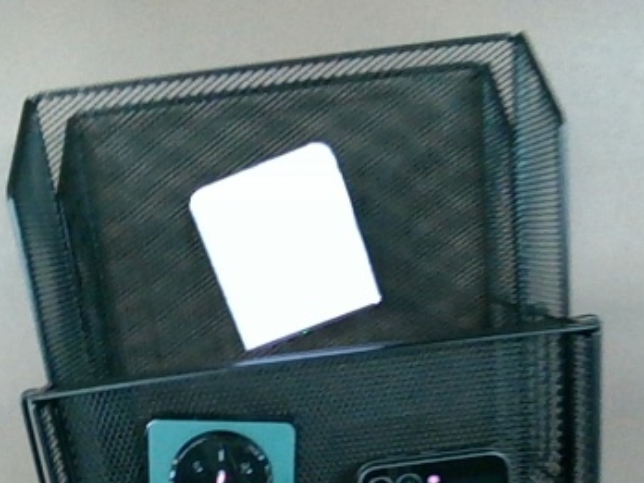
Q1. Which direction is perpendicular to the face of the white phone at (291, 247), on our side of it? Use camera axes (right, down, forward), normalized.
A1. x=0.05, y=0.00, z=-1.00

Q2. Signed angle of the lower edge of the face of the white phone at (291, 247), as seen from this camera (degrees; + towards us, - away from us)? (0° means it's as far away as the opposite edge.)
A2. 0

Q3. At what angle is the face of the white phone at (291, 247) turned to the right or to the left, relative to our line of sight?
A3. 0°.

